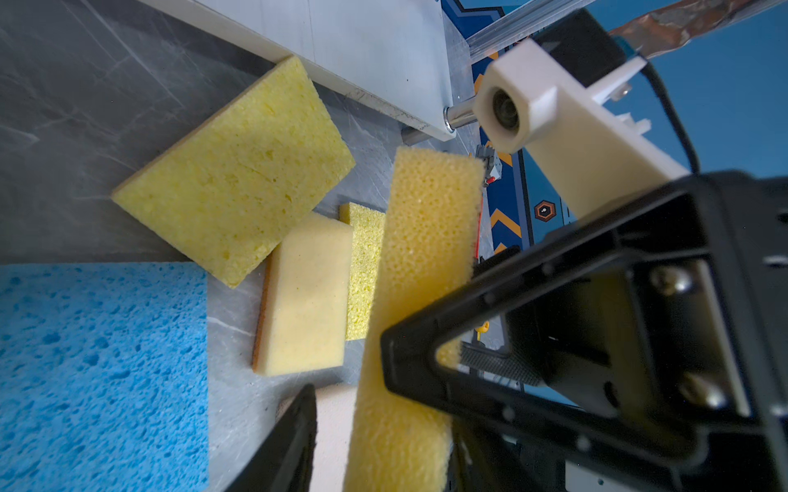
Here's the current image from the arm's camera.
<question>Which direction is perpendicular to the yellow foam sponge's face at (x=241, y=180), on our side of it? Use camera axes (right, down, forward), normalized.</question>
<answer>(0.68, 0.29, -0.67)</answer>
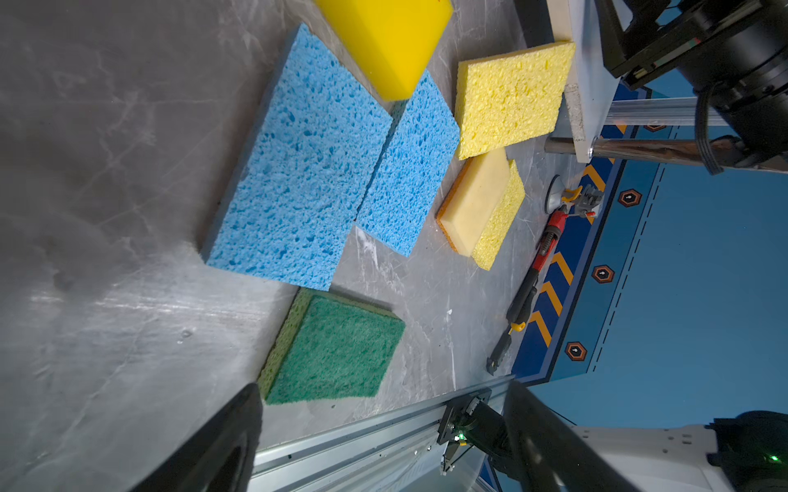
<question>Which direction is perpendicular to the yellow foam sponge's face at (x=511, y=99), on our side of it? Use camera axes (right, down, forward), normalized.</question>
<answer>(0.43, 0.56, -0.71)</answer>
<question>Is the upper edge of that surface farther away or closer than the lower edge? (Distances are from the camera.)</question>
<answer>closer</answer>
